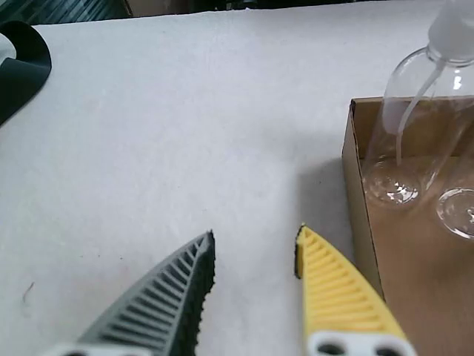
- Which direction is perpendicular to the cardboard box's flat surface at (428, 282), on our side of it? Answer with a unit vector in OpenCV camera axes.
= [-0.08, -0.62, -0.78]
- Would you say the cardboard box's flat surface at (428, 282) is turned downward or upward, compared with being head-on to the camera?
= Up
